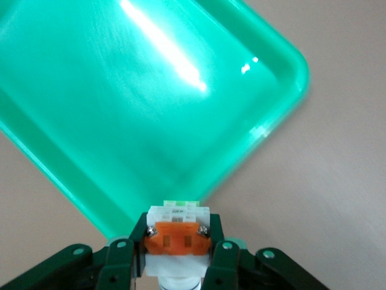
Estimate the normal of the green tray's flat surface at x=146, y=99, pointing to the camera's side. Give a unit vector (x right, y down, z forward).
x=-0.18, y=0.10, z=-0.98
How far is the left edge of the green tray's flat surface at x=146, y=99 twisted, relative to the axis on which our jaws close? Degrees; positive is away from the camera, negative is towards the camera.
10
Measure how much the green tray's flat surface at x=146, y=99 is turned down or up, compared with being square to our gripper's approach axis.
Down by 1 deg
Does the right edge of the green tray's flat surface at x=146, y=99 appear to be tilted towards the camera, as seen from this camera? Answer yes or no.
Yes
